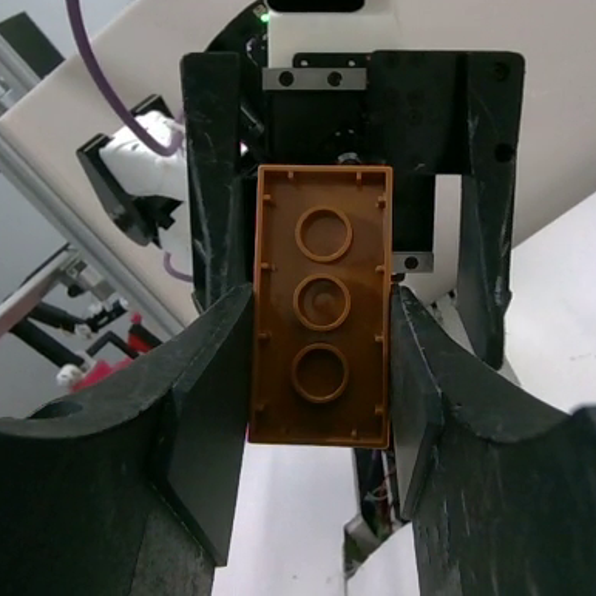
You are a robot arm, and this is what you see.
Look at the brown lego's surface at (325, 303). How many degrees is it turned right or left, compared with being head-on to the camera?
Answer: left by 3°
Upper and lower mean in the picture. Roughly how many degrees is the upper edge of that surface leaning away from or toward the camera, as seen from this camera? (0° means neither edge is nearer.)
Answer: away by 7°
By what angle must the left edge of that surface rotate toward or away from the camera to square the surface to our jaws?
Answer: turn it toward the camera by 1°
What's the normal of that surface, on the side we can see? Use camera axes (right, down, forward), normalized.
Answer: x=-0.10, y=-0.13, z=-0.99
